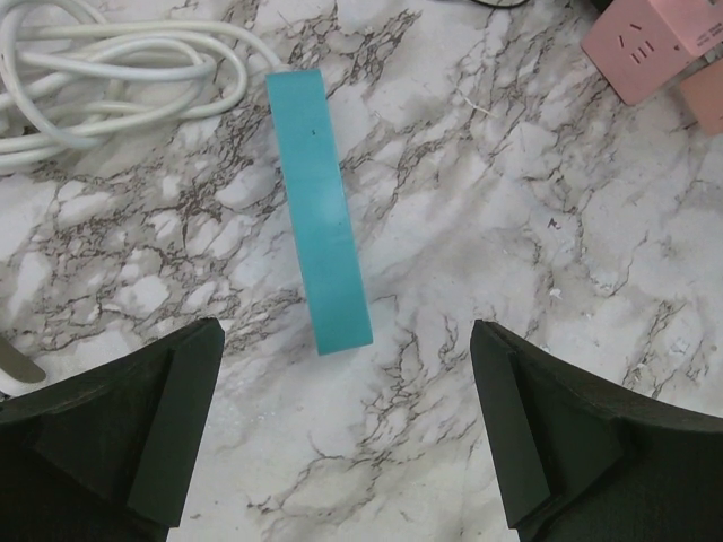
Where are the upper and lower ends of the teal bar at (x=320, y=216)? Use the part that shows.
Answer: (x=289, y=71) and (x=348, y=348)
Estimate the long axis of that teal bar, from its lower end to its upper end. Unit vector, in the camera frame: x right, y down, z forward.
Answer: (-0.21, -0.98, 0.06)
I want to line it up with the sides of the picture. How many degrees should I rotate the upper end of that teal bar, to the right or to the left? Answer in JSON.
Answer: {"turn": "right", "degrees": 12}
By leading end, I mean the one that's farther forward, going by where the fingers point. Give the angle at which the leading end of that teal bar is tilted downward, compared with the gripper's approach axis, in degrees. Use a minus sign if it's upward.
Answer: -37
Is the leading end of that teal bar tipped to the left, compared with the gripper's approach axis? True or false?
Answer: true
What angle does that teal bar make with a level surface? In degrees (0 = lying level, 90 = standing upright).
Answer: 0 deg
